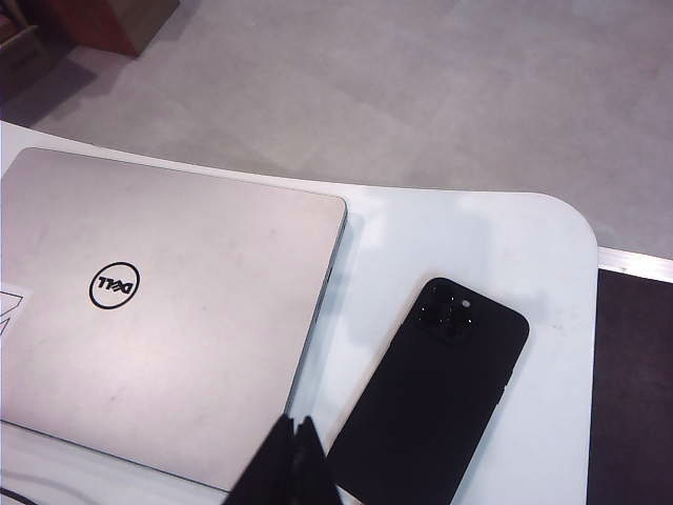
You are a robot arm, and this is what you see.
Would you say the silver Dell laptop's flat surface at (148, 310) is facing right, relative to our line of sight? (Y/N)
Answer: N
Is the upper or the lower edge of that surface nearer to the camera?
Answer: lower
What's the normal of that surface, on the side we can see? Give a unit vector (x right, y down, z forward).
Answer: (-0.12, -0.46, -0.88)
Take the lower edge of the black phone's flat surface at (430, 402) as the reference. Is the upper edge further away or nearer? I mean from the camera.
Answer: further away
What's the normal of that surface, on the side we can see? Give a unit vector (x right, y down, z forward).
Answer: (-0.14, -0.47, -0.87)
